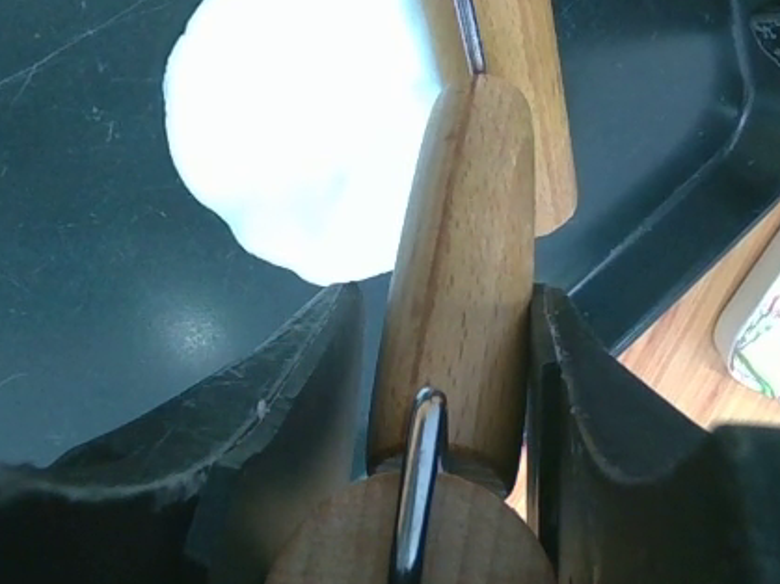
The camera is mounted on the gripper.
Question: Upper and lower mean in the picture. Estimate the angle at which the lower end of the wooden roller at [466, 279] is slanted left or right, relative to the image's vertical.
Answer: left by 4°

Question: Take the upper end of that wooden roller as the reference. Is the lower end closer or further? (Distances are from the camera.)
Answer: closer

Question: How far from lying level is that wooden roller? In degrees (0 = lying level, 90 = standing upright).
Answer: 50°

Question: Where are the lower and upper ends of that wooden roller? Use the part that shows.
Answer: [450, 488] and [481, 77]

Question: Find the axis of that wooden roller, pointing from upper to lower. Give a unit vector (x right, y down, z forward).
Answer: x=-0.12, y=0.80, z=-0.59

